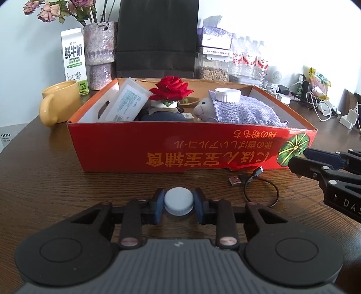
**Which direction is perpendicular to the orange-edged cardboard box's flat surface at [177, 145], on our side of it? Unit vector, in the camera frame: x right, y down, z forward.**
x=0.09, y=0.61, z=-0.79

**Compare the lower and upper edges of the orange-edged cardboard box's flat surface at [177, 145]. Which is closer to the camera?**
The upper edge.

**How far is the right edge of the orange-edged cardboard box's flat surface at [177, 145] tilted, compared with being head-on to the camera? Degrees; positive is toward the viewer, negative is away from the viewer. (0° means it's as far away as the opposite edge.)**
-5

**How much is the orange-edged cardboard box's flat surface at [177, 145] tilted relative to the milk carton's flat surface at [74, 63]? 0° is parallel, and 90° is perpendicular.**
38°.

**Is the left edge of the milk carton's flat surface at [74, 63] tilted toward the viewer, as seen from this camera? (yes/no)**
Yes.

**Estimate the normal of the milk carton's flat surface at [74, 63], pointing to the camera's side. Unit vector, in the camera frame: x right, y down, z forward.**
x=0.69, y=0.43, z=-0.59

